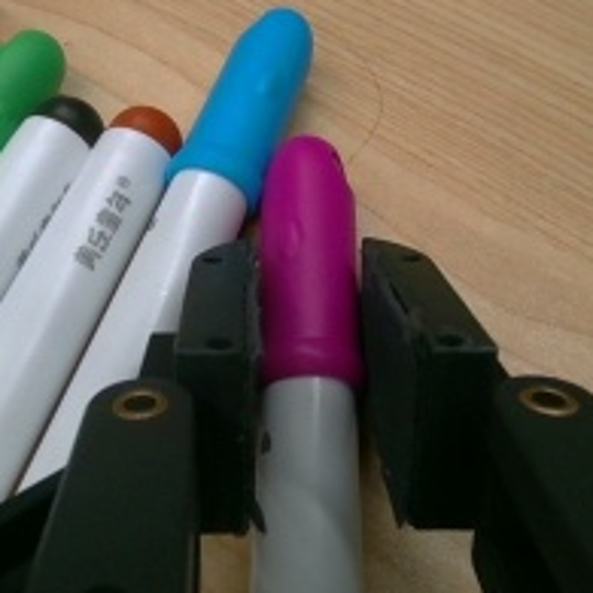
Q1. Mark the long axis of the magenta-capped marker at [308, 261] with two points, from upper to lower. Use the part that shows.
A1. [301, 137] and [314, 385]

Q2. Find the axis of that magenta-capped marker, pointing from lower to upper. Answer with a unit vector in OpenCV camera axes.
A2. x=-0.03, y=-0.84, z=0.53

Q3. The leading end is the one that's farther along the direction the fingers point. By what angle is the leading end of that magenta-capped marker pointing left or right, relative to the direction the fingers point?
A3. 0°.

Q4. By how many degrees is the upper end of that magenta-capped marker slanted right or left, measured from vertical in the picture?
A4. Left by 3°.

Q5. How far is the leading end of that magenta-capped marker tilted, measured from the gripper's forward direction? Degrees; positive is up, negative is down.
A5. 36

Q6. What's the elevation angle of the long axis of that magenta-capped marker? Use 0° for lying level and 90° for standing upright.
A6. 5°.

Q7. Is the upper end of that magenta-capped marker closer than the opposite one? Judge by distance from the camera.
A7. No.

